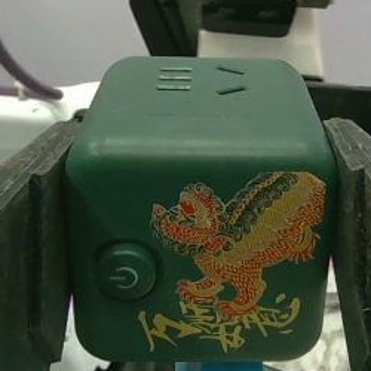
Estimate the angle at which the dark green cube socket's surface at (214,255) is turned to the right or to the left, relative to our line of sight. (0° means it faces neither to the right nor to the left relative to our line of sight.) 0 deg
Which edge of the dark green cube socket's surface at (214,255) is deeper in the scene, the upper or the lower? the lower edge
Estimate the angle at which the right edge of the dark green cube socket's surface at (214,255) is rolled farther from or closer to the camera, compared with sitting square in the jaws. 1 deg farther from the camera
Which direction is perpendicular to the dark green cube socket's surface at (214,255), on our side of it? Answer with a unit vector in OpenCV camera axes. (-0.05, 0.42, -0.91)
